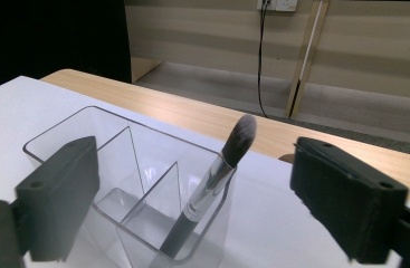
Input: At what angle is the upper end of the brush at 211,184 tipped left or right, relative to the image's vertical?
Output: 33° right.
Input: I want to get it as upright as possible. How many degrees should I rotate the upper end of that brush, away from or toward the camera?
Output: Turn it 13° toward the camera.
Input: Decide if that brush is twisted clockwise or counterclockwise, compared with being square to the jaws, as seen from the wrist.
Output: Clockwise.
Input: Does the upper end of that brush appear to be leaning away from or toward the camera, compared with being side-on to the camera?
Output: Toward the camera.
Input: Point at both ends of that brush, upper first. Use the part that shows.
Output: 255,118 and 165,254
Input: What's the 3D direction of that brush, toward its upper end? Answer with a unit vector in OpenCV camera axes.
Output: x=0.45, y=-0.80, z=-0.39
